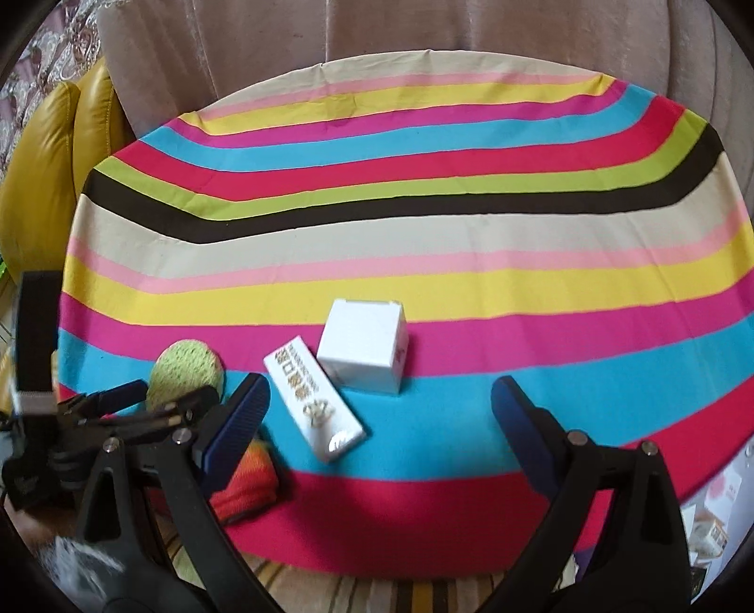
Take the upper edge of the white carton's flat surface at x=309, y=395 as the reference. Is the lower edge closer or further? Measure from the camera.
closer

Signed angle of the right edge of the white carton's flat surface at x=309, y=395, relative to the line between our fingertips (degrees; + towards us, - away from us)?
10

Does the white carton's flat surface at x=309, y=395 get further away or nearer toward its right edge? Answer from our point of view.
nearer

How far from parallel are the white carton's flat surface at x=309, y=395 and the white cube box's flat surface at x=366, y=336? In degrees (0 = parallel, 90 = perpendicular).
4 deg

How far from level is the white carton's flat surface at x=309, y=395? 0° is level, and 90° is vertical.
2 deg

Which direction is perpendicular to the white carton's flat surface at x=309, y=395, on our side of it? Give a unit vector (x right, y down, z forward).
(-0.18, -0.59, -0.79)

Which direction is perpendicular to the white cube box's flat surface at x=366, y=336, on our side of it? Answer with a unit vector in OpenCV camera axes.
(-0.16, -0.54, -0.82)

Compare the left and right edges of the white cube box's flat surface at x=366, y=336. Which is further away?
the left edge

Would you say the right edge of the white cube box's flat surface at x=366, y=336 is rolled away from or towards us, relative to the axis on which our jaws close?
towards us

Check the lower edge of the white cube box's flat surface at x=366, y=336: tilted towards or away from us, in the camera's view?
towards us

